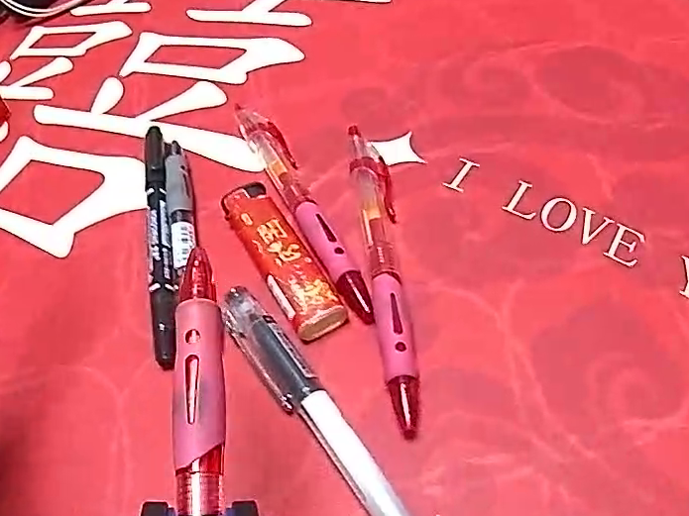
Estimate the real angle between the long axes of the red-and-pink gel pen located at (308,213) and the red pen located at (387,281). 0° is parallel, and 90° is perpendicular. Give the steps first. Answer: Ends: lower (369,323); upper (243,106)
Axis, upper to lower (right, down, forward): x=0.37, y=0.65, z=-0.66
Other ends: upper (358,124); lower (406,438)
Other axis, lower to upper: x=-0.07, y=-0.73, z=0.68
Result: 18°.
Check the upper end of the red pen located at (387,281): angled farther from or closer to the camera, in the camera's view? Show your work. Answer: Ends: upper (358,124); lower (406,438)
Axis, lower to upper (right, down, forward): x=-0.07, y=-0.73, z=0.68
Result: Farther.
